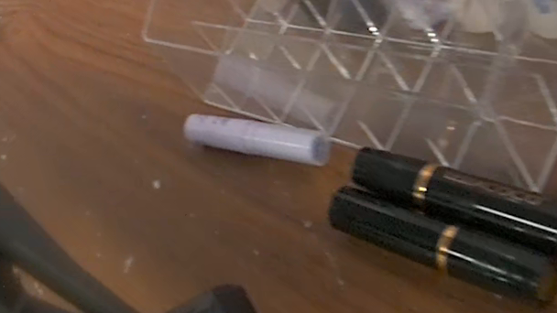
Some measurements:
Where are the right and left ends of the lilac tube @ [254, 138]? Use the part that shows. [330, 151] and [183, 127]
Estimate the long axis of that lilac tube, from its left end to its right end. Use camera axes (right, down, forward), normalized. (0.85, 0.13, -0.51)
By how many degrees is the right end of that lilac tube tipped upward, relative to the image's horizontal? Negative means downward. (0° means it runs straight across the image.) -9
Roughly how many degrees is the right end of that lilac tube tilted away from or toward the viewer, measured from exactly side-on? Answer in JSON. {"direction": "toward", "degrees": 33}
